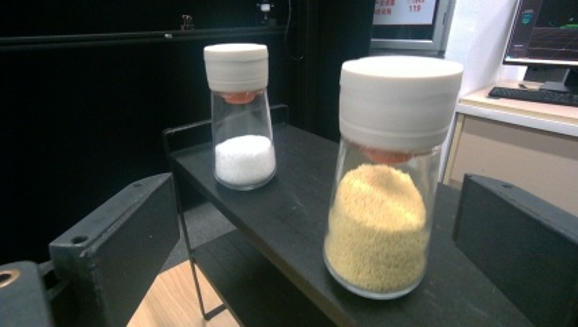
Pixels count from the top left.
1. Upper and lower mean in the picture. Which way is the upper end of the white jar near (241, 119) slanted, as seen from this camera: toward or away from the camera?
Toward the camera
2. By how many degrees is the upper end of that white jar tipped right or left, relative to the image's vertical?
5° left
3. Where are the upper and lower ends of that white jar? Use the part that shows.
(235, 43) and (247, 190)
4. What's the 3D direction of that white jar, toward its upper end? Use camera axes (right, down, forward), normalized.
x=-0.02, y=-0.92, z=-0.40
